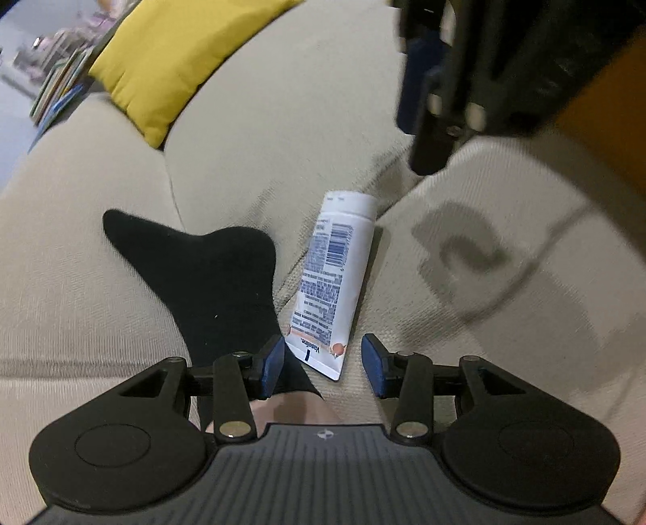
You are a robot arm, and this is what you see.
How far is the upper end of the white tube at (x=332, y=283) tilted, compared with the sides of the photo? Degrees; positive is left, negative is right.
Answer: -15
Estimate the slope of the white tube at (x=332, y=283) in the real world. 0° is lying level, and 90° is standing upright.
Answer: 14°.
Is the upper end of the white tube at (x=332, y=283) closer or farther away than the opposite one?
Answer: Closer.
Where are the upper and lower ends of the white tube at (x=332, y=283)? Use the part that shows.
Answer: (x=355, y=191) and (x=308, y=373)
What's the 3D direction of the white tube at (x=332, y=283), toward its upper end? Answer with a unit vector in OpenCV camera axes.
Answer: (0.25, -0.97, -0.08)
